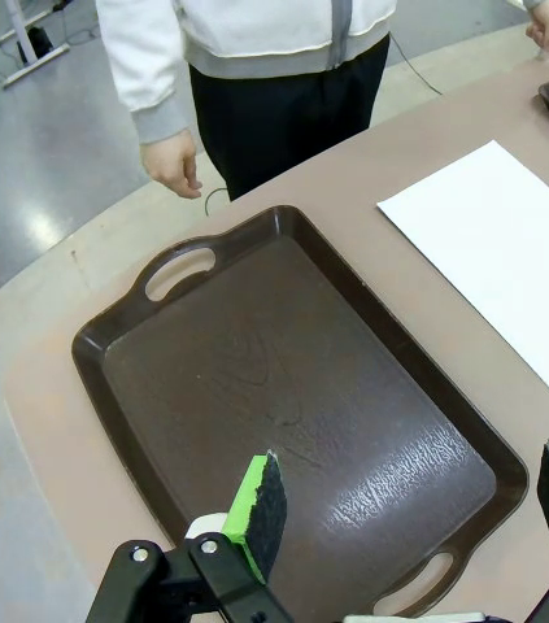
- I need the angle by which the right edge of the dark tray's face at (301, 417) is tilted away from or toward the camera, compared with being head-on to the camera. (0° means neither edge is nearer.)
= 5 deg toward
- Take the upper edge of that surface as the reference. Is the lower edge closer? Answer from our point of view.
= yes
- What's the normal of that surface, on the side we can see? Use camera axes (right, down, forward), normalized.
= x=-0.13, y=-0.44, z=-0.89
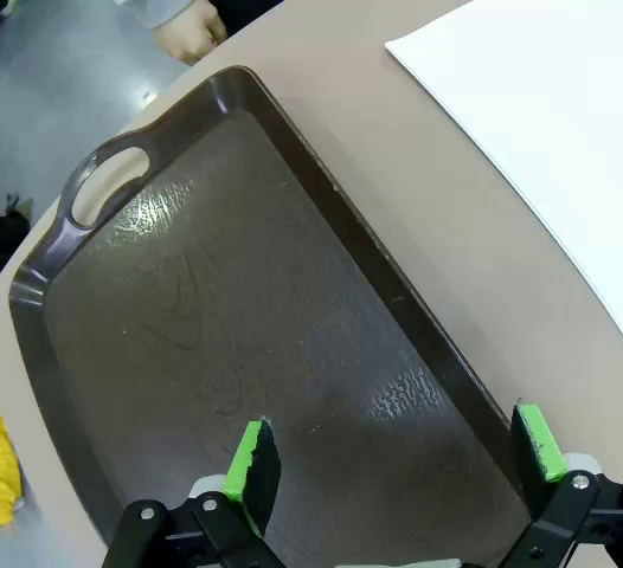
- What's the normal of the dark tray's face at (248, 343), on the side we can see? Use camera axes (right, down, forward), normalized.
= x=-0.30, y=-0.15, z=-0.94
